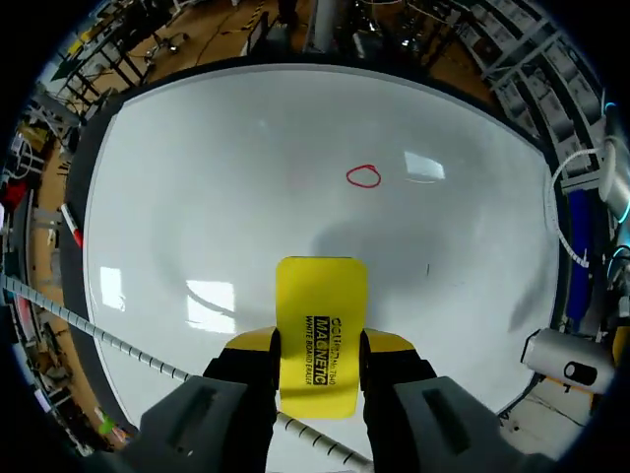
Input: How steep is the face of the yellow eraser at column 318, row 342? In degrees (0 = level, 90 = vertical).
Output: 7 degrees
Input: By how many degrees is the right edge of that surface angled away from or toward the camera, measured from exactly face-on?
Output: Toward the camera by 2 degrees
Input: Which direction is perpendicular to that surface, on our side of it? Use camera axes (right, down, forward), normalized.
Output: (-0.04, -0.14, -0.99)
